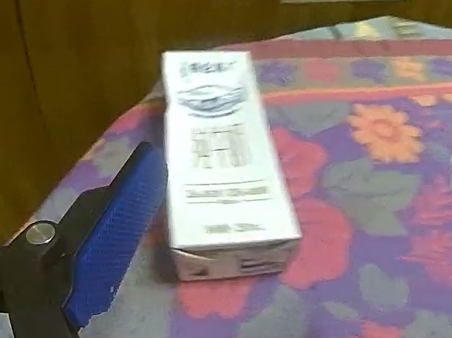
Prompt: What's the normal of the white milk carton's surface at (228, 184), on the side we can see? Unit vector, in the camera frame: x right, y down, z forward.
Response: (0.06, -0.63, -0.77)

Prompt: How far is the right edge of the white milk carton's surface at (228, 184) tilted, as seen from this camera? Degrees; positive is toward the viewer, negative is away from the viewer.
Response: -4

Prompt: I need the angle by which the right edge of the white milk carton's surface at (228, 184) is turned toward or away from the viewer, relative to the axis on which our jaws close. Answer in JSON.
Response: {"direction": "away", "degrees": 10}

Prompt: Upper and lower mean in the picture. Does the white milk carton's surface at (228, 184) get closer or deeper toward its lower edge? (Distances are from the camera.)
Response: Closer

